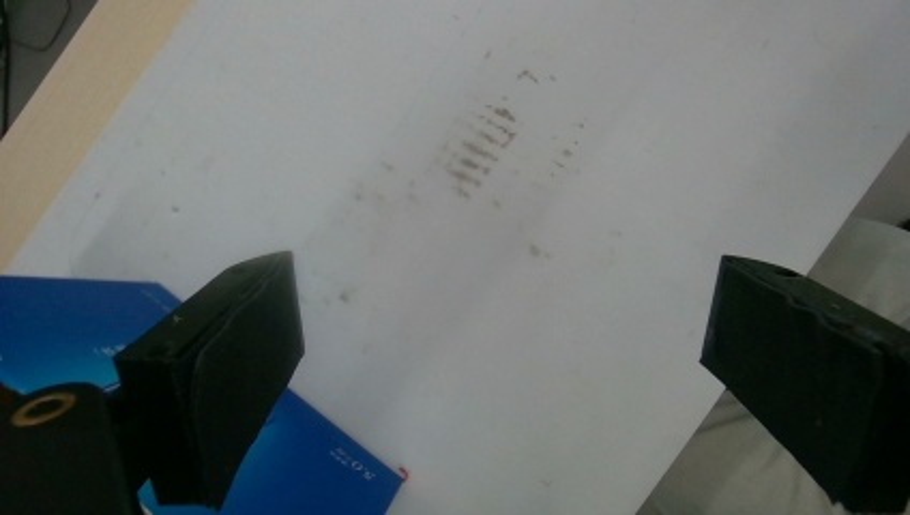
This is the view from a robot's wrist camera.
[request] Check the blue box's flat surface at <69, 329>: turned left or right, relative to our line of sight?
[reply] Right.
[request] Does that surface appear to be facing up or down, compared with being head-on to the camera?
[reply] Up.
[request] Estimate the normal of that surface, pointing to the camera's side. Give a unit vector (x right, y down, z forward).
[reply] x=0.56, y=-0.83, z=-0.01
